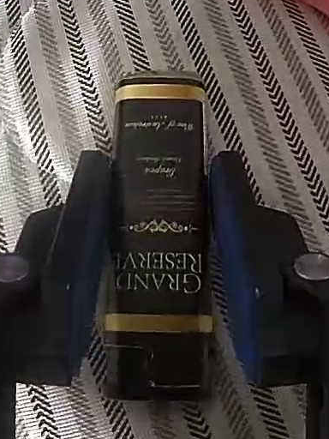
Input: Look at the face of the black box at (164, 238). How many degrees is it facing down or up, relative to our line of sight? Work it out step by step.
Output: Normal (right, down, forward): [0.03, -0.20, -0.98]
Result: Up by 10°
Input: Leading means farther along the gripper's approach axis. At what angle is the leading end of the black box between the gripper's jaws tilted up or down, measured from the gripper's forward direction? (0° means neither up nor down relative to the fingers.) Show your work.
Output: Ends: upper (162, 73); lower (159, 400)
Axis, lower to upper (right, down, forward): [0.01, -0.98, 0.19]
Fingers: [-0.02, -0.58, 0.81]
Result: Up by 43°
